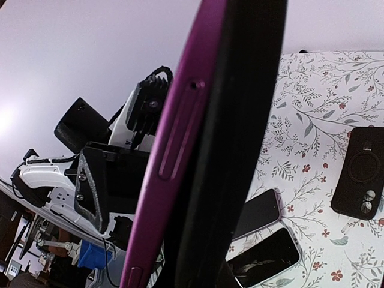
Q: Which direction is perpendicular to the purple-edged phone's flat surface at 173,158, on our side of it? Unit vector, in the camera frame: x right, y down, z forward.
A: (-0.07, 0.21, -0.98)
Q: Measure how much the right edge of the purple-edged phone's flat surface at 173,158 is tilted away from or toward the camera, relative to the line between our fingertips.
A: toward the camera by 4 deg
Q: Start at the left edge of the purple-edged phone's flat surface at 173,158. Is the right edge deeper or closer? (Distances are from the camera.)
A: closer
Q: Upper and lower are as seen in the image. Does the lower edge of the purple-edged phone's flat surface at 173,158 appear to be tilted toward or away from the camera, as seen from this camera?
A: away from the camera
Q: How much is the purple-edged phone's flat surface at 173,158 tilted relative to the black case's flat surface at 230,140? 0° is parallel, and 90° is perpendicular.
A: 3 deg
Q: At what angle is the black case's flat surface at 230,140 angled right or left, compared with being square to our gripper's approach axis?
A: left by 1 deg
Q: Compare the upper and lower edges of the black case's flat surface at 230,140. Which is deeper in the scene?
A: the lower edge
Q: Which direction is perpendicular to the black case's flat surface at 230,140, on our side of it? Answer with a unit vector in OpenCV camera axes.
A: (-0.02, 0.19, -0.98)
